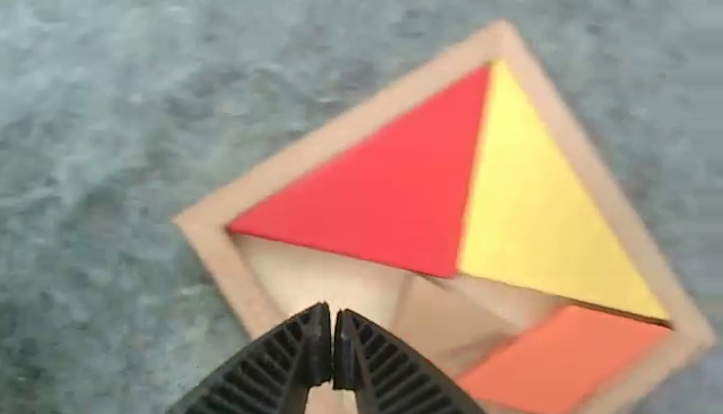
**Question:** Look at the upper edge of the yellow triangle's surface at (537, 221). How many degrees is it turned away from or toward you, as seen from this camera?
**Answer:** away by 8 degrees

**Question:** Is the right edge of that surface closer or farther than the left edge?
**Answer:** farther

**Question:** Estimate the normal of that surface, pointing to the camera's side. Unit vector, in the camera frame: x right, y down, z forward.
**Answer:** x=0.12, y=-0.15, z=-0.98

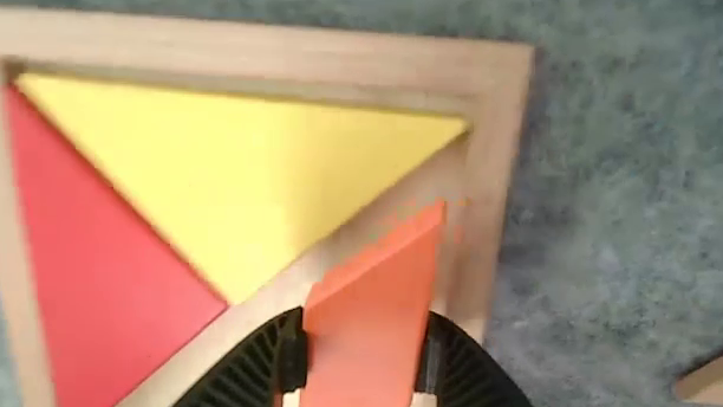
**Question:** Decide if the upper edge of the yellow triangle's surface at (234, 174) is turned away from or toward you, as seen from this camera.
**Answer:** toward

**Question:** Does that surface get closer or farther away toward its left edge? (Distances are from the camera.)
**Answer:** farther away

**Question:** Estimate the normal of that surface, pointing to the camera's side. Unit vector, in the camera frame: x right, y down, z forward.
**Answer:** x=-0.11, y=0.29, z=-0.95

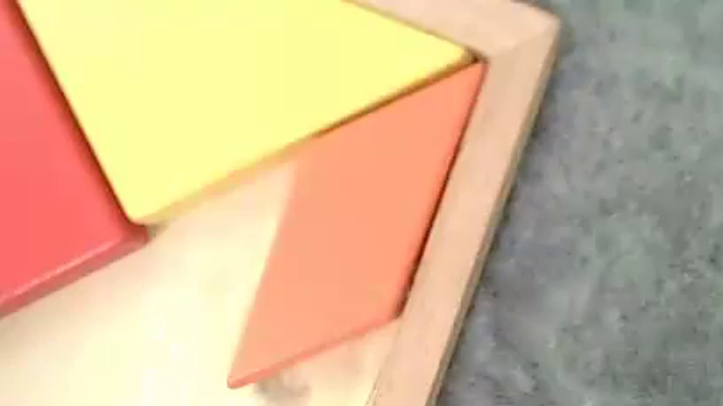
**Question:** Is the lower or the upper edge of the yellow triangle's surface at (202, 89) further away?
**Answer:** upper

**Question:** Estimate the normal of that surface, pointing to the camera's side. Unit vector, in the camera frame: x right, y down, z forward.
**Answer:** x=-0.28, y=-0.10, z=-0.96

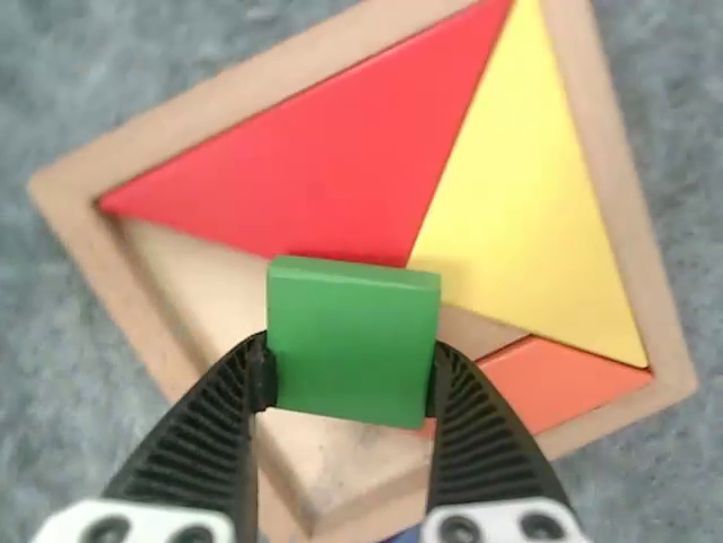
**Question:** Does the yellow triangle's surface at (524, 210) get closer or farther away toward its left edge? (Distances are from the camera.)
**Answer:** closer

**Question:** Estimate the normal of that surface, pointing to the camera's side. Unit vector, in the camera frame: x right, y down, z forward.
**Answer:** x=0.10, y=0.25, z=-0.96

